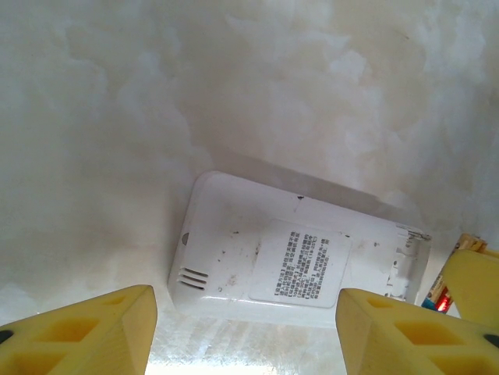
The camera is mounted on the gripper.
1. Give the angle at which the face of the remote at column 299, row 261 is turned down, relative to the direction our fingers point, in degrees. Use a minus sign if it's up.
-22
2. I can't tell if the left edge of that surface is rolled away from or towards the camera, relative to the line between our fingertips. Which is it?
towards the camera
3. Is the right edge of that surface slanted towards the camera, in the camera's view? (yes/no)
no
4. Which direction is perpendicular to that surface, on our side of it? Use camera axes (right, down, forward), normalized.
[0.39, 0.06, -0.92]
